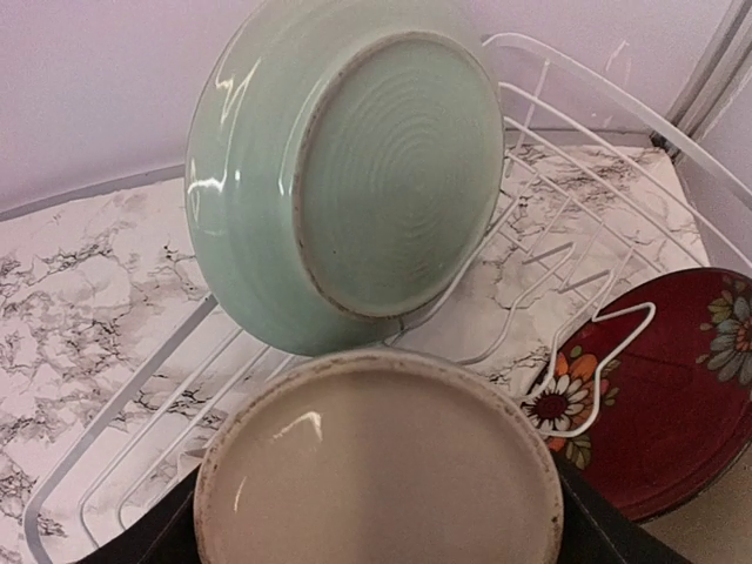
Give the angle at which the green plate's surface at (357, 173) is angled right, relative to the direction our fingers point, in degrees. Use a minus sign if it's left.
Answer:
40
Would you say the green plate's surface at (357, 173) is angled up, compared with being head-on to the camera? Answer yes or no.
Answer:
no
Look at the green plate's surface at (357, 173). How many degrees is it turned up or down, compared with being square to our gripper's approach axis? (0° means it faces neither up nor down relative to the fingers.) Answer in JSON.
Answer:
{"direction": "down", "degrees": 12}
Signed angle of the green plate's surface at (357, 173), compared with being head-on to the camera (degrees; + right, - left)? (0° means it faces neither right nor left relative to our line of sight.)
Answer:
41
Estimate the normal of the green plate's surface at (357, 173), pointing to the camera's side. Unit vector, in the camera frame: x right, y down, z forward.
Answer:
[0.66, 0.47, -0.59]
